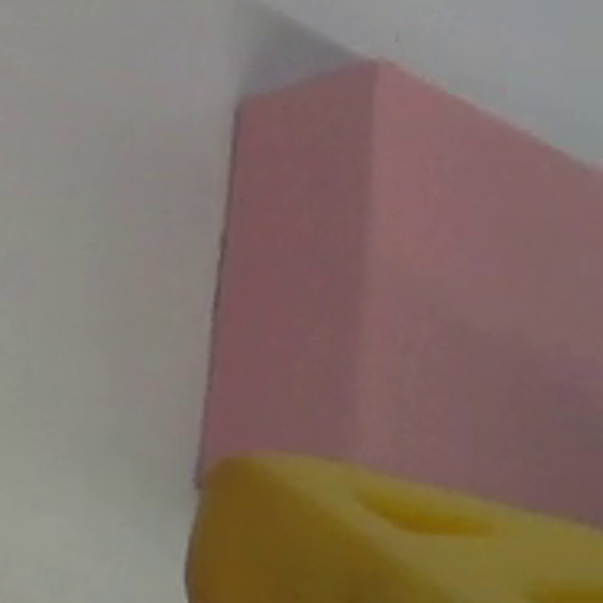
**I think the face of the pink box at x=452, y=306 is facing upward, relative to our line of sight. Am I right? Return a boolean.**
true

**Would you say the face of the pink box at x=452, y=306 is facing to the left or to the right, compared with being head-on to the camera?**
to the right

